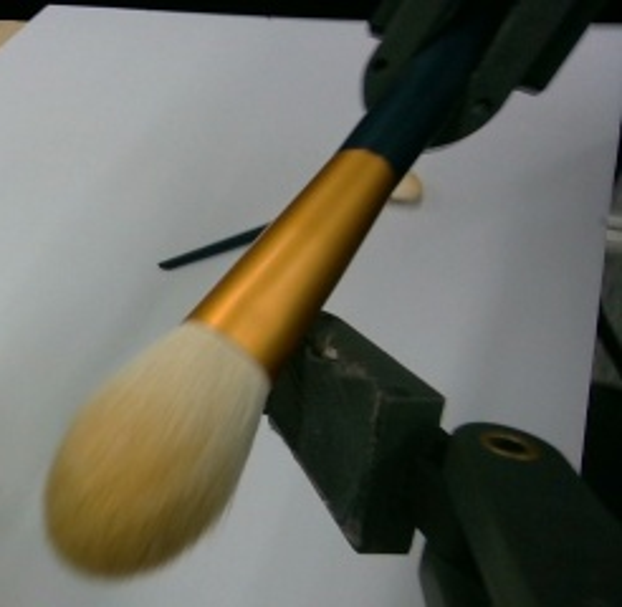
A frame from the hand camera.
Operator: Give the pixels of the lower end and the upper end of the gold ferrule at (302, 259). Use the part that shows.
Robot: (234, 352) and (376, 155)
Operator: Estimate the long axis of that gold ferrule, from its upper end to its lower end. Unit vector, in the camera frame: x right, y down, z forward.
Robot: x=-0.49, y=0.76, z=-0.42
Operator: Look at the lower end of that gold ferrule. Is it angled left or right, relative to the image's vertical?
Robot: Left
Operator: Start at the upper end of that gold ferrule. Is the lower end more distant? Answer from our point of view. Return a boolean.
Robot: False
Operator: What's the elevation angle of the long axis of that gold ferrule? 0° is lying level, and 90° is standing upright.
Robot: 11 deg
